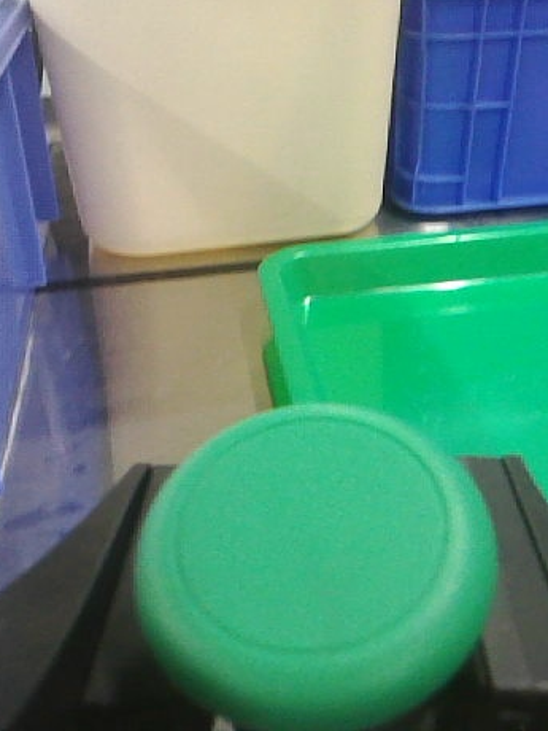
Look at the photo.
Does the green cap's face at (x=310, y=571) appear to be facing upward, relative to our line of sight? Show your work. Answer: Normal (right, down, forward): [-0.11, -0.73, -0.67]
Result: Yes
